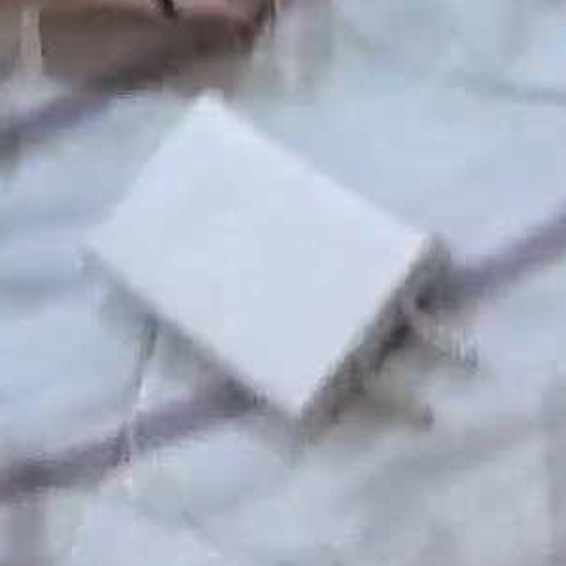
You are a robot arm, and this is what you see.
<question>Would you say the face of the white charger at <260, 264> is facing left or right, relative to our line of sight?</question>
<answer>Left.</answer>
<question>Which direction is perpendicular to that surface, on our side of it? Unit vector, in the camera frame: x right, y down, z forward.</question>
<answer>x=-0.28, y=-0.10, z=-0.96</answer>
